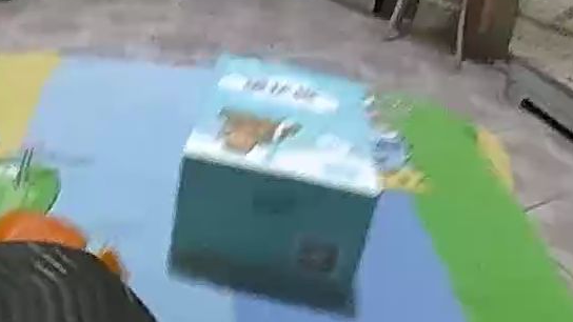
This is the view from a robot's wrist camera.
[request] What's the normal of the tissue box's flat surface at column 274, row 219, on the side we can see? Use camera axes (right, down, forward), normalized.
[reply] (-0.03, 0.40, -0.92)
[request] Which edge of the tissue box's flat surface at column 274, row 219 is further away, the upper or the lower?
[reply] The lower edge
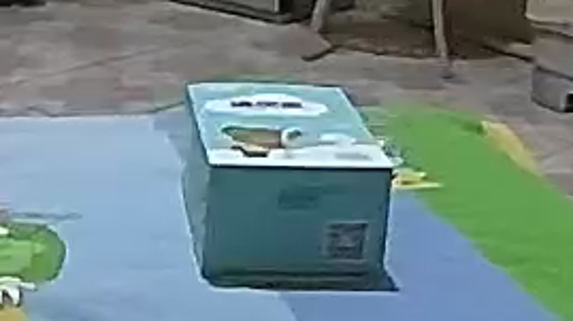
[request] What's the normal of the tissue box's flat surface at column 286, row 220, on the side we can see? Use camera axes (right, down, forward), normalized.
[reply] (0.15, 0.27, -0.95)
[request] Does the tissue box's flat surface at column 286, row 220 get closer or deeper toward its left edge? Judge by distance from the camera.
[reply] Closer
